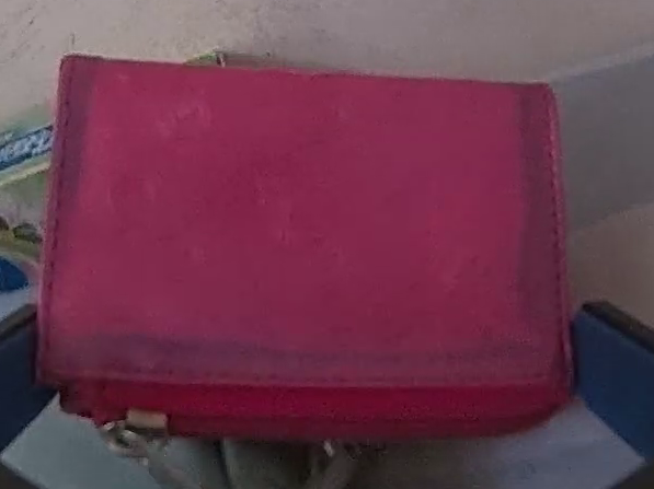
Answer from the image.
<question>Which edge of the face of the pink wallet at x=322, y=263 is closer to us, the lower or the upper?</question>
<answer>The lower edge</answer>
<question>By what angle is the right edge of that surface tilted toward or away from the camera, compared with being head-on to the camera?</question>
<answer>5° away from the camera</answer>
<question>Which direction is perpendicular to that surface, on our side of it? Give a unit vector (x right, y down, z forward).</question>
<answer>x=0.08, y=-0.27, z=-0.96</answer>
